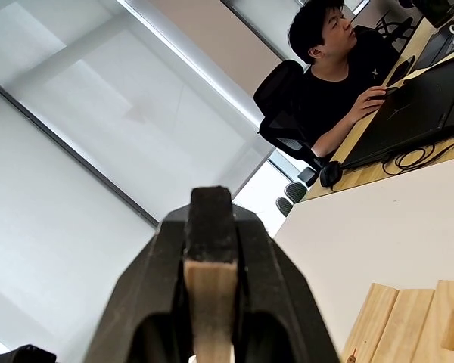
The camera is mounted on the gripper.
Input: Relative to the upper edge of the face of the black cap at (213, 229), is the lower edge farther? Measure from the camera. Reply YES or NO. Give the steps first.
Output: Normal (right, down, forward): x=0.02, y=-0.83, z=-0.56
Result: NO
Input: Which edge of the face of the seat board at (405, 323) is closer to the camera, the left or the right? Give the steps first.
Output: Normal (right, down, forward): x=-0.79, y=-0.61, z=-0.02
Result: the right edge
